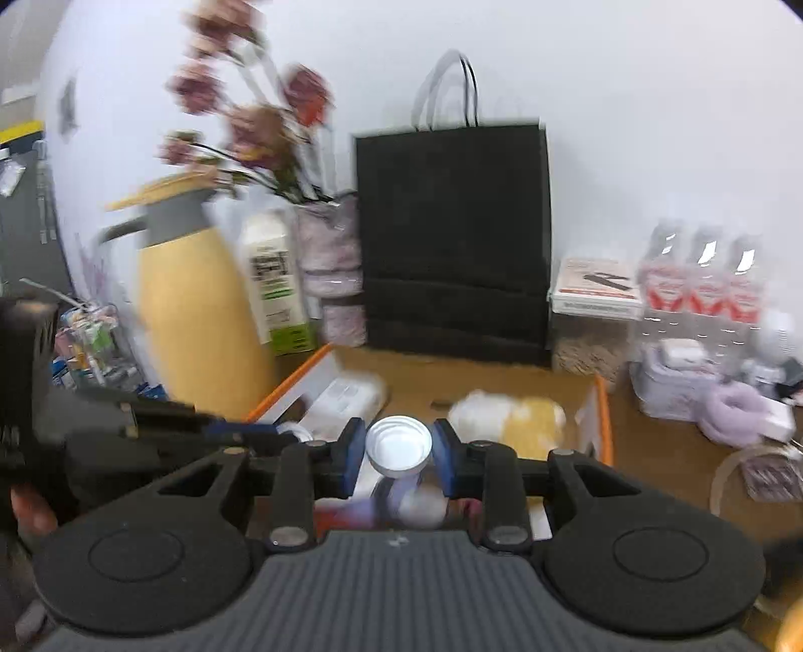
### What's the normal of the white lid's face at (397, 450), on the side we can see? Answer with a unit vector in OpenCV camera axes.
[-0.03, -0.57, -0.82]

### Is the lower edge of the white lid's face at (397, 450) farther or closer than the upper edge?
Closer.

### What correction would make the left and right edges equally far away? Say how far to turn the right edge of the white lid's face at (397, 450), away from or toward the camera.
Turn it away from the camera by 2 degrees.

